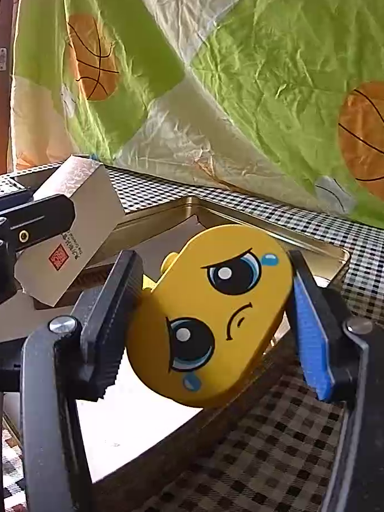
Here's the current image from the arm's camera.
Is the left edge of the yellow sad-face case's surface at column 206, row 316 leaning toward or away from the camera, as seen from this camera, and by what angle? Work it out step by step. Normal (right, down, forward): [-0.11, -0.43, -0.89]
Result: away by 4 degrees
